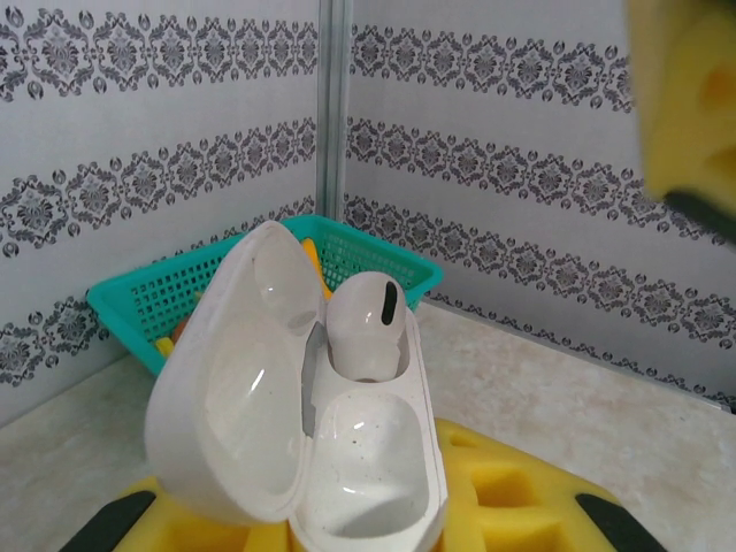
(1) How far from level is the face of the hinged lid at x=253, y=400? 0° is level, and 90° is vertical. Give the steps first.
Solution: Normal (right, down, forward): (0.83, -0.45, -0.32)
Up: (0.07, -0.87, -0.50)
Result: 53°
